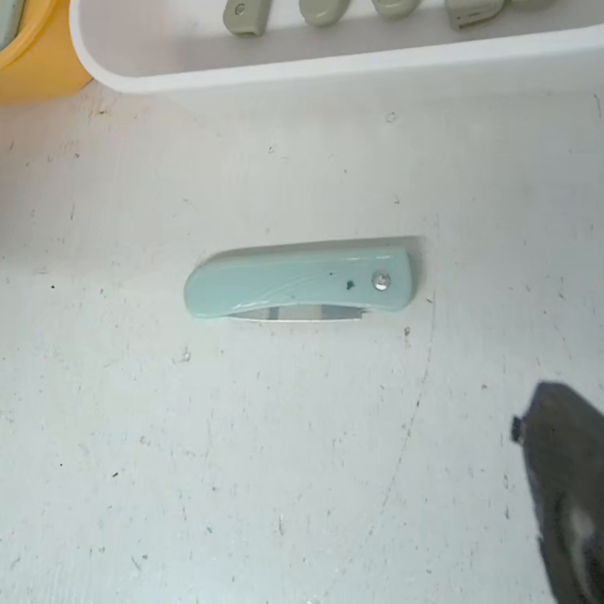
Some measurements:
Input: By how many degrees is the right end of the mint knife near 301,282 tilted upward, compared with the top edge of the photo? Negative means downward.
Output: 4
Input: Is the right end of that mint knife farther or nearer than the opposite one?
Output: Nearer
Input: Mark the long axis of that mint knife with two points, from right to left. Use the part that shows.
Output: 428,274 and 183,290
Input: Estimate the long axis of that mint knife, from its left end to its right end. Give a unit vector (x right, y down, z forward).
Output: [0.94, -0.08, -0.34]
